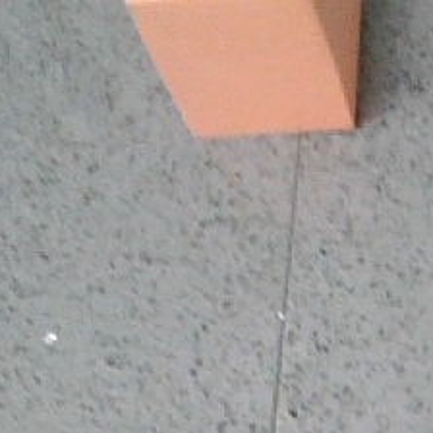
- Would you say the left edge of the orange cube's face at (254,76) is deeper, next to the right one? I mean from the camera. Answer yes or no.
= yes
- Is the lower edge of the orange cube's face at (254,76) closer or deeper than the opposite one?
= deeper
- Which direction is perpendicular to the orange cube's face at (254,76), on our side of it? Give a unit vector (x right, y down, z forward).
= (-0.11, 0.82, -0.56)
